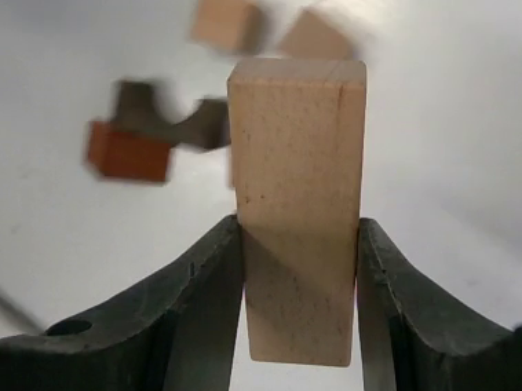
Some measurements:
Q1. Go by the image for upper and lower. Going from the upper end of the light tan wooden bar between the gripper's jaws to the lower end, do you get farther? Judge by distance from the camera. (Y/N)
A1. Y

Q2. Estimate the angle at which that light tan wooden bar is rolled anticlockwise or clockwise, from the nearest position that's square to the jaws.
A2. anticlockwise by 1 degree

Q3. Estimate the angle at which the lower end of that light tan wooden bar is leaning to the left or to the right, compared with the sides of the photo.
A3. to the right by 3 degrees

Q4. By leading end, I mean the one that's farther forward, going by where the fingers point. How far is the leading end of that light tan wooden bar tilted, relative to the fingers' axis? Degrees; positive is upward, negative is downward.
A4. 66

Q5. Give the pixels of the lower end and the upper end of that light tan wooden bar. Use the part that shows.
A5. [305, 369] and [291, 55]

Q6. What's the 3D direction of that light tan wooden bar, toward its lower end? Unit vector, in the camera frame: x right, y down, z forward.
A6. [0.07, 0.87, 0.50]

